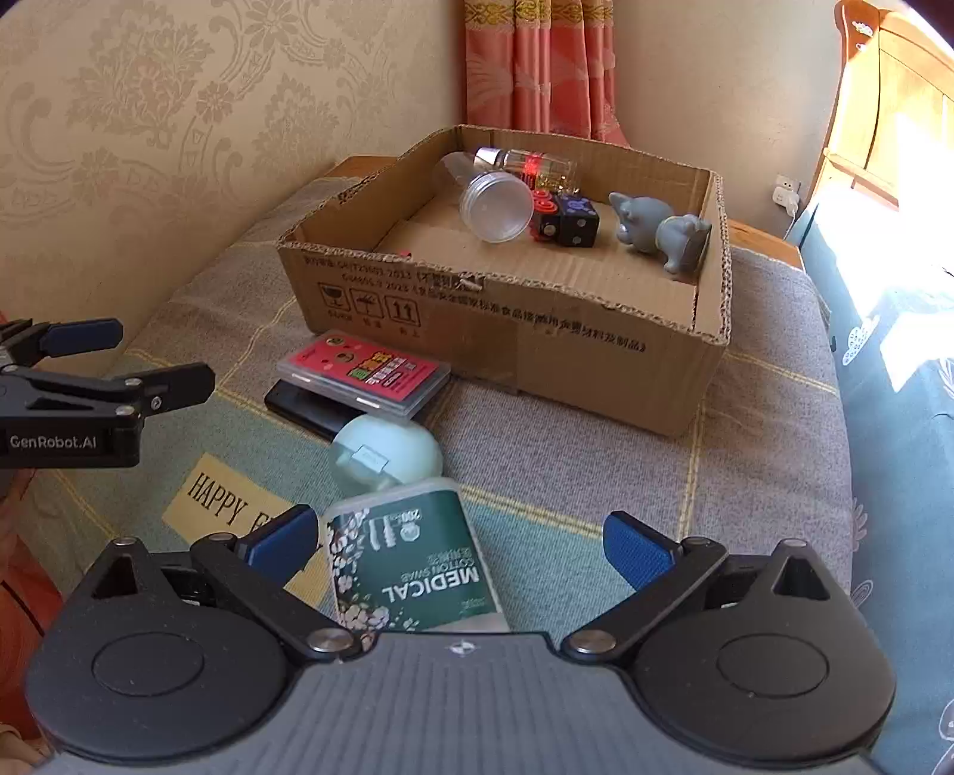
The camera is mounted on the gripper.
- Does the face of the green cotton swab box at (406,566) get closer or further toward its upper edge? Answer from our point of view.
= Further.
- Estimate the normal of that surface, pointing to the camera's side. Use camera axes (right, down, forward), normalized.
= [-0.05, -0.66, -0.75]
